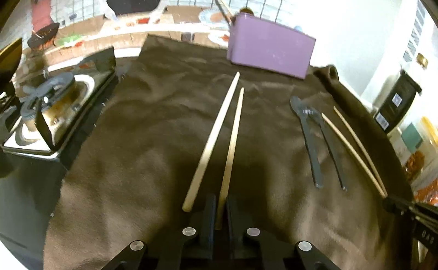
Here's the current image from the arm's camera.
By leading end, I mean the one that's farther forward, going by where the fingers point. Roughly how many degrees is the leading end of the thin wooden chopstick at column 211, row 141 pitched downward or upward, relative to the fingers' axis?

up by 36°

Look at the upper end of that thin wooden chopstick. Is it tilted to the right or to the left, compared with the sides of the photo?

right

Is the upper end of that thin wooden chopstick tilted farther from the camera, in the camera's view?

yes

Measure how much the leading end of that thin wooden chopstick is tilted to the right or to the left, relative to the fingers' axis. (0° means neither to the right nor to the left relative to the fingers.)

right by 17°

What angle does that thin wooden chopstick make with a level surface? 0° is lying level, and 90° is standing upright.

1°

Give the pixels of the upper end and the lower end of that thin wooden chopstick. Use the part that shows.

column 239, row 72 and column 185, row 211

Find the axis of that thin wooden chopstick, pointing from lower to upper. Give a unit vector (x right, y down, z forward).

x=0.24, y=-0.68, z=0.69

